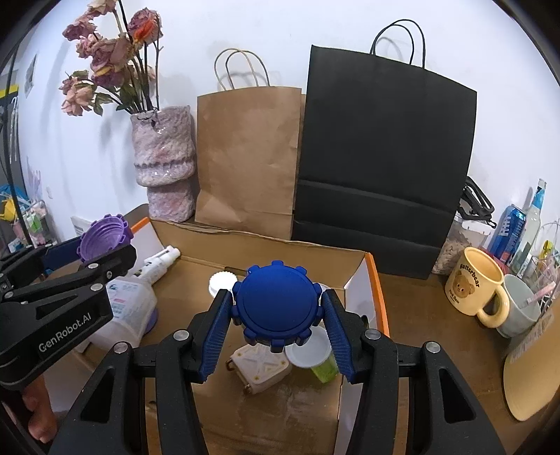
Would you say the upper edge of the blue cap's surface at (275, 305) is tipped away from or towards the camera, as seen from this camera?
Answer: away from the camera
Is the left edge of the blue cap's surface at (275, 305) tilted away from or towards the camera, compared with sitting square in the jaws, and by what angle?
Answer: towards the camera by 2 deg
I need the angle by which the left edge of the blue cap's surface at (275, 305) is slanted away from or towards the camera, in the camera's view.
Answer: towards the camera by 2 deg
